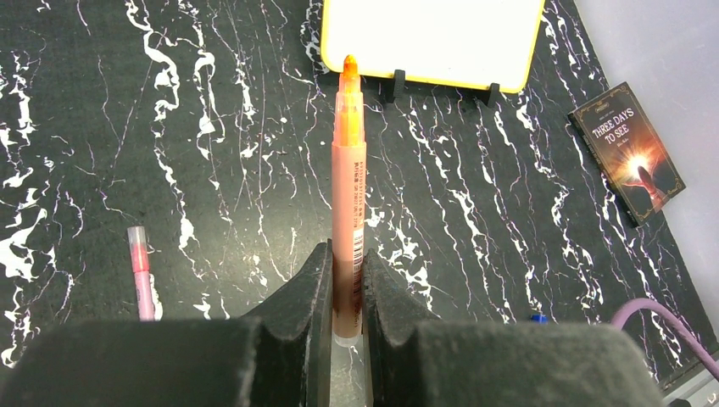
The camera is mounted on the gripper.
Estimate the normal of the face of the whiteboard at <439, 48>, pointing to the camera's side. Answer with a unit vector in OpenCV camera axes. (0.38, 0.26, -0.89)
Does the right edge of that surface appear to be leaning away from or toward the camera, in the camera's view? Away.
